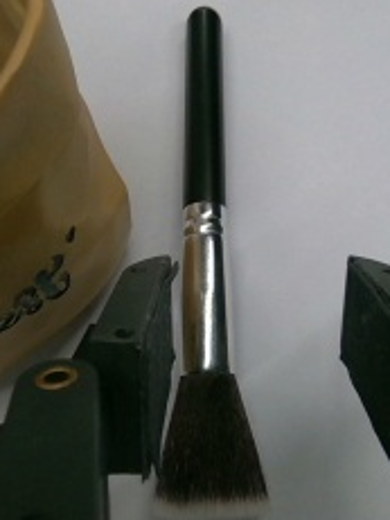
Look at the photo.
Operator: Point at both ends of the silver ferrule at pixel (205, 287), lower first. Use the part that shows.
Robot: (207, 372) and (203, 203)
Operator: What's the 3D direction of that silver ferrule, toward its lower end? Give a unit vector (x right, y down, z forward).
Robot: [0.02, 0.93, -0.37]
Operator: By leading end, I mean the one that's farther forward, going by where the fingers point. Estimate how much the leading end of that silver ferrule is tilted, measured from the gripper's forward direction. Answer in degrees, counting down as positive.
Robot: -52
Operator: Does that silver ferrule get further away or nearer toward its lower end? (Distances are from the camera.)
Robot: Nearer.
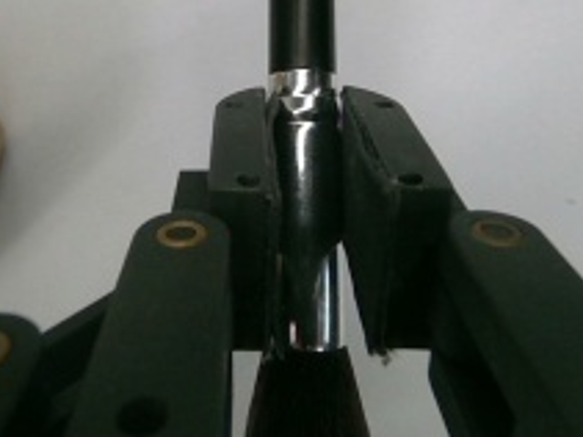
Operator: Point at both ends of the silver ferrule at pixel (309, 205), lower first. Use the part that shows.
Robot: (311, 349) and (307, 70)
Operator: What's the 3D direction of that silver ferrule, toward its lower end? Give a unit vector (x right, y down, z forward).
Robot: [0.01, 1.00, 0.08]
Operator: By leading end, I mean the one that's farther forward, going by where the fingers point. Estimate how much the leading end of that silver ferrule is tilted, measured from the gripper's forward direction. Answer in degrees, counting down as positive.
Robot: -67
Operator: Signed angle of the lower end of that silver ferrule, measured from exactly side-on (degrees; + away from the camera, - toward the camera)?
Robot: 4
